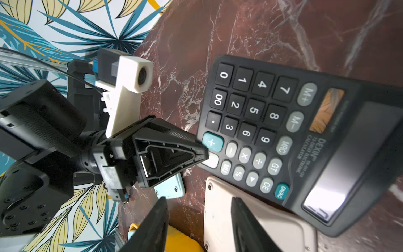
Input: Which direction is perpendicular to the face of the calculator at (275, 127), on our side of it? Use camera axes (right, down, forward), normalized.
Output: (-0.38, 0.29, -0.88)
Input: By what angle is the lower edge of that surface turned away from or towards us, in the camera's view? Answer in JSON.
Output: {"direction": "away", "degrees": 18}
